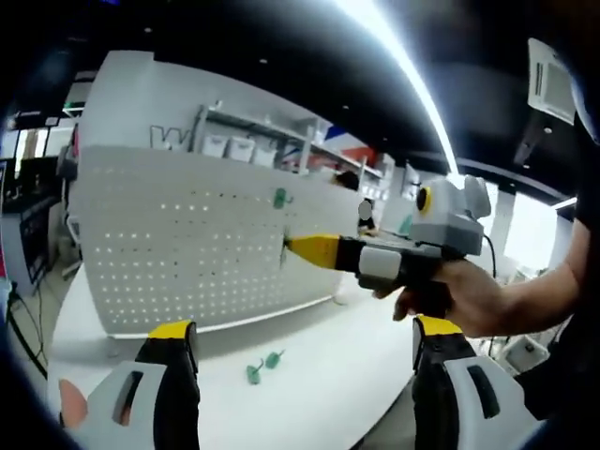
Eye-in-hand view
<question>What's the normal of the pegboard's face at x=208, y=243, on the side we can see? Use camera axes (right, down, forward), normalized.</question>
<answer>[0.63, 0.28, -0.73]</answer>
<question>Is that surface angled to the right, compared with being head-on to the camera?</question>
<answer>yep</answer>
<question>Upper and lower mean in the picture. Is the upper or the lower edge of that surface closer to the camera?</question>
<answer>the upper edge</answer>
